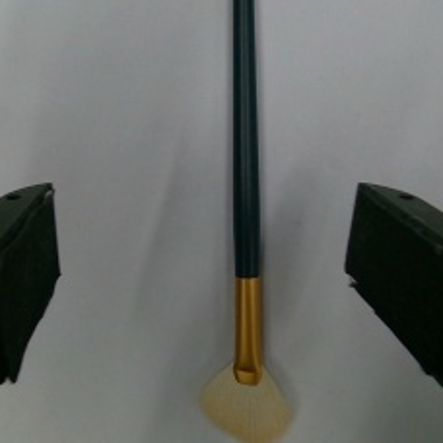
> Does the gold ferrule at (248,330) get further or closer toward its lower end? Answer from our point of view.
Further.
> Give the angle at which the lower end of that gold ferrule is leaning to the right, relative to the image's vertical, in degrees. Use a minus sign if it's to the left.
1
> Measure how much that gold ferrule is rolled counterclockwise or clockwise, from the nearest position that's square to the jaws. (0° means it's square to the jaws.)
2° CCW.
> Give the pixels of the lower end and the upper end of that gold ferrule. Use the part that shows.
(248,385) and (247,278)
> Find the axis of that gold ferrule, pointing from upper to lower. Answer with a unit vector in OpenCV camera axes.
x=0.02, y=0.98, z=0.18
